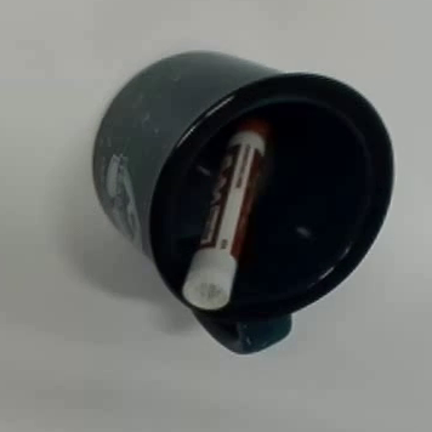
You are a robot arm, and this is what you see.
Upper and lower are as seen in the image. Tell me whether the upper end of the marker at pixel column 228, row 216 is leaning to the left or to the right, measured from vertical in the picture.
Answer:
to the right
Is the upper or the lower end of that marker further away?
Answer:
the upper end
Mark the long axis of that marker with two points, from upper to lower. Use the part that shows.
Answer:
column 255, row 118 and column 203, row 309
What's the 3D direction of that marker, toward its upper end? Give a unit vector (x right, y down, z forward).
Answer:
[0.17, -0.69, 0.71]
